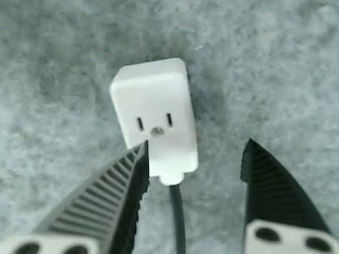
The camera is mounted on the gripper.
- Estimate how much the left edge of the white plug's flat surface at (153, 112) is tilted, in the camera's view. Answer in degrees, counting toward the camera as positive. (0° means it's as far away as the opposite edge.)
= -6
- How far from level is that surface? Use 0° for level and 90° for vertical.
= 4°.
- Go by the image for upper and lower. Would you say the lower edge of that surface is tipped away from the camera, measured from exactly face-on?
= Yes.
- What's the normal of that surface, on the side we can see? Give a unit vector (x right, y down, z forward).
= (-0.04, 0.49, -0.87)
